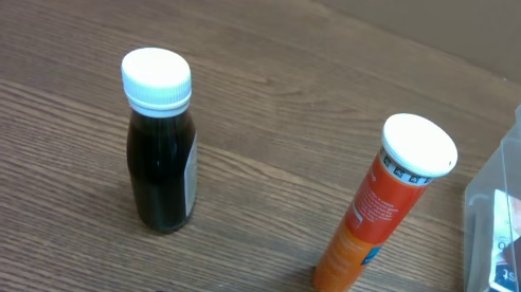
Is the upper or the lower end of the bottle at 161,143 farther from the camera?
The lower end.
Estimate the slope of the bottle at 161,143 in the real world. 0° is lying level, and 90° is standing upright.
81°.
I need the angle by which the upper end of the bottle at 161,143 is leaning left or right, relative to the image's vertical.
5° left.
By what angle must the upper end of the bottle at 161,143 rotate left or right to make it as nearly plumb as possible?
Turn it 1° left.
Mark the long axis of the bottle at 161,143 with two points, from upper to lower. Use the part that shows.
154,48 and 169,232
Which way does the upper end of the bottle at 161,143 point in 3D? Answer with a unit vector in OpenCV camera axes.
x=0.12, y=-0.81, z=-0.57
